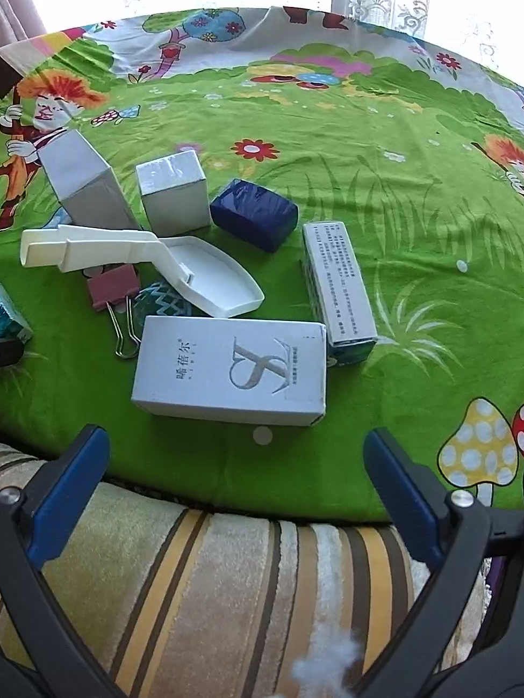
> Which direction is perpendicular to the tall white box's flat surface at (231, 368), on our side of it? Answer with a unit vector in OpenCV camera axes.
[0.00, -0.34, -0.94]
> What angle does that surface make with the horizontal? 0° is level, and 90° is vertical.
1 degree
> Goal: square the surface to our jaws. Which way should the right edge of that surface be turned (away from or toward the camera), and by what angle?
turn it away from the camera by 4 degrees
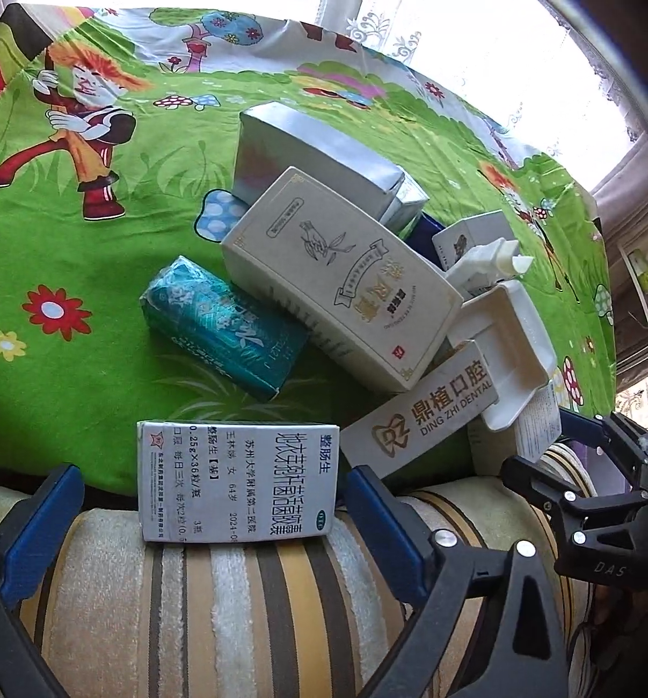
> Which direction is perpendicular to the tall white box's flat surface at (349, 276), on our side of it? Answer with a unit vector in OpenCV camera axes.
[0.17, -0.09, -0.98]
